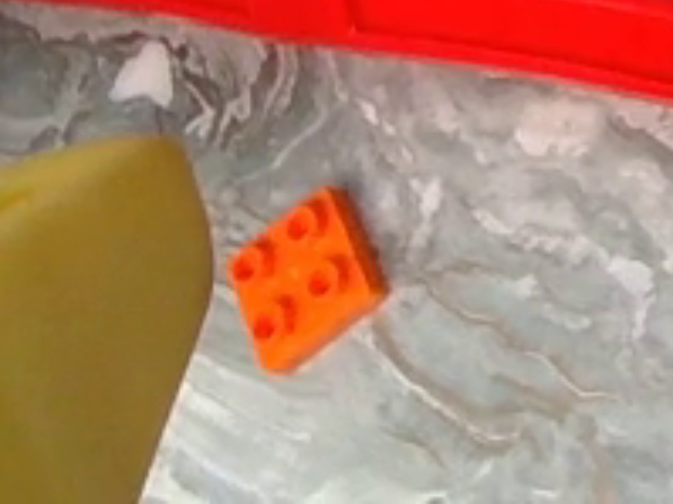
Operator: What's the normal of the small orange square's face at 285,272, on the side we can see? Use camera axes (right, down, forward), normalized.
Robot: x=-0.54, y=-0.11, z=-0.83
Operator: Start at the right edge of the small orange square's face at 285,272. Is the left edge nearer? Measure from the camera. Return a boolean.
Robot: False
